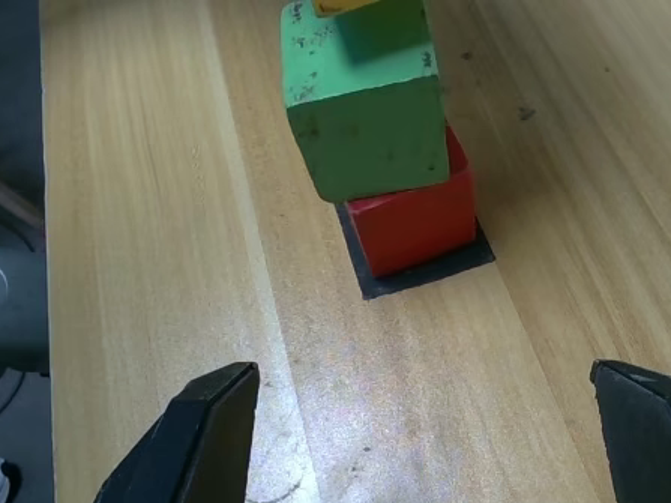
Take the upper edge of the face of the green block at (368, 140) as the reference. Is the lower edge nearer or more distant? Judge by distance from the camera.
More distant.

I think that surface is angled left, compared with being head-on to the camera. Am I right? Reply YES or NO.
NO

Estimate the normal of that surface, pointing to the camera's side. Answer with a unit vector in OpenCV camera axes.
[0.10, 0.79, -0.60]

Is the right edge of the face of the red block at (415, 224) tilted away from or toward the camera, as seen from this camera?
Away.

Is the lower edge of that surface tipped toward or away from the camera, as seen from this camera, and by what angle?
49 deg away.

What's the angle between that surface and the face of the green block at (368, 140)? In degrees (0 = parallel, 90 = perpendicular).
10 deg.

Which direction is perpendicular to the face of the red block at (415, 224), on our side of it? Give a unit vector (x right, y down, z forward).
[0.26, 0.73, -0.63]

